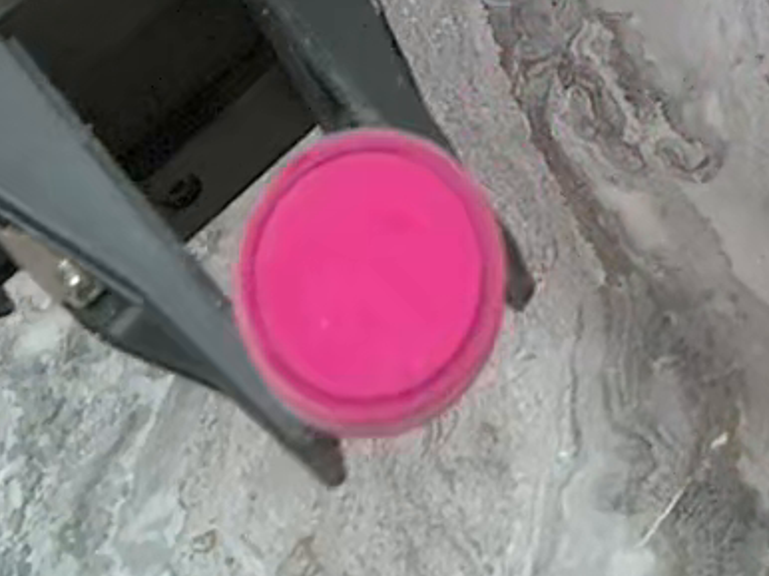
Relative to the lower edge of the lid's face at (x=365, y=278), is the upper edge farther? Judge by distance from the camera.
yes
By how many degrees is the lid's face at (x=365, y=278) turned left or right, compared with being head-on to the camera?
left by 5 degrees
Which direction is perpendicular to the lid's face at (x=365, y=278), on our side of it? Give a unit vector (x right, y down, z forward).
[-0.07, -0.17, -0.98]
